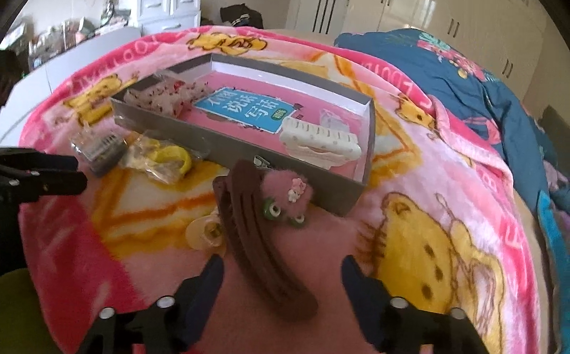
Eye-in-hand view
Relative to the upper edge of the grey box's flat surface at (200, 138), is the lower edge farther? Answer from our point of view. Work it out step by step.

Normal (right, down, forward): x=-0.36, y=0.60, z=-0.71
Result: yes

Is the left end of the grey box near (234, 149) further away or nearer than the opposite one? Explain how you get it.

Ends: left (107, 112); right (361, 196)
Axis, right to left (right, down, forward): x=-0.92, y=-0.35, z=0.16
Result: further away

